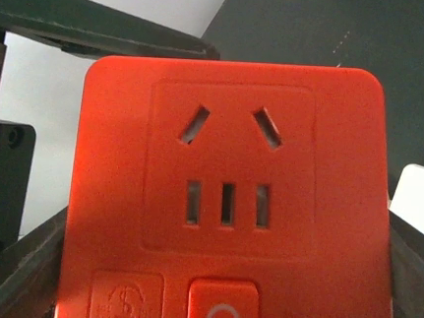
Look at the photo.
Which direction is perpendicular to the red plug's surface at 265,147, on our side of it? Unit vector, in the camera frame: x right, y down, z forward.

(-0.03, -0.02, -1.00)

